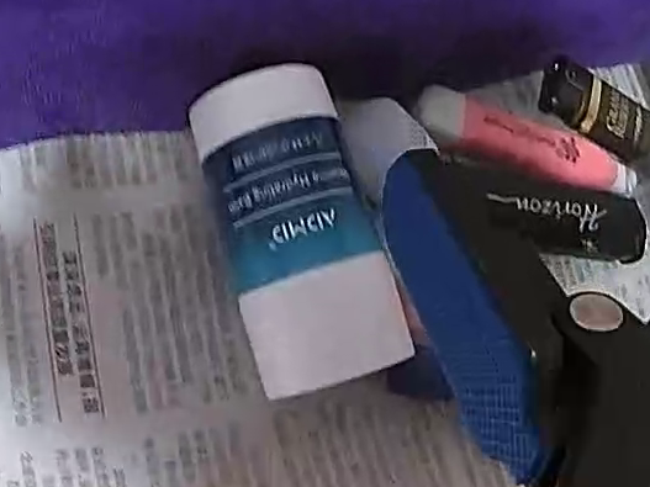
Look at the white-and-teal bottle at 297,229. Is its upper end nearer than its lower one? Nope
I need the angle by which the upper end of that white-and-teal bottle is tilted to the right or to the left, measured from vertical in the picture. To the left by 16°
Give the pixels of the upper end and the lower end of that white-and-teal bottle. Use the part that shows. 251,71 and 341,386
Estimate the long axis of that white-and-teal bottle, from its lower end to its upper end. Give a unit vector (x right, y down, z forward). (-0.29, -0.95, 0.14)
